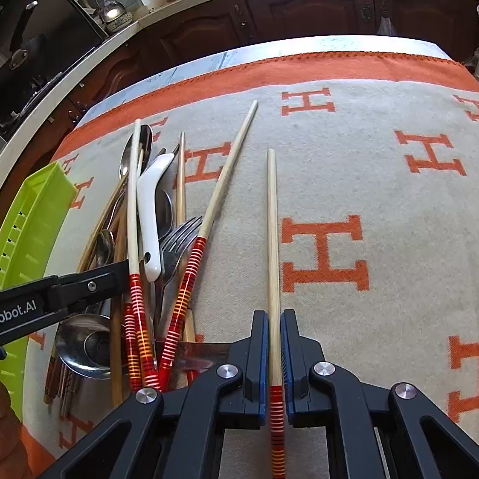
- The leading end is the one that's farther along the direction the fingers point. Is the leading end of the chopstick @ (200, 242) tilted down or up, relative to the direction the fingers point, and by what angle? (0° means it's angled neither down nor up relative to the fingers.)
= up by 48°
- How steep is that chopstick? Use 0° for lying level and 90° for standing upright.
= 4°
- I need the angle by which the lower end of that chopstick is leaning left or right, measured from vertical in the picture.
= left by 18°
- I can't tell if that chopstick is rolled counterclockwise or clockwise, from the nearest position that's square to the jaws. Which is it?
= clockwise
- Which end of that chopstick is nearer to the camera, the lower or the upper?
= the lower end
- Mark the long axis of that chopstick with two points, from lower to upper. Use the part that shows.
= (161, 390) and (257, 100)
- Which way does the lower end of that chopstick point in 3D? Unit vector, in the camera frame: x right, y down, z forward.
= [-0.22, 0.85, -0.48]
